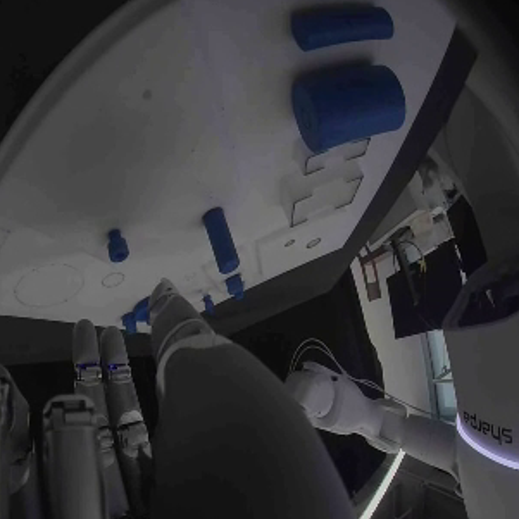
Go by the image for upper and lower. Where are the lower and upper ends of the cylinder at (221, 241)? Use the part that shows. (231, 271) and (211, 210)
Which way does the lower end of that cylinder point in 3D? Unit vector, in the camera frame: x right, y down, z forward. (0.36, 0.89, -0.29)
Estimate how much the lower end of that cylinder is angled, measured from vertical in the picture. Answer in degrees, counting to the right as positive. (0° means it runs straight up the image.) 18
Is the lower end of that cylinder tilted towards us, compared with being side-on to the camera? Yes.
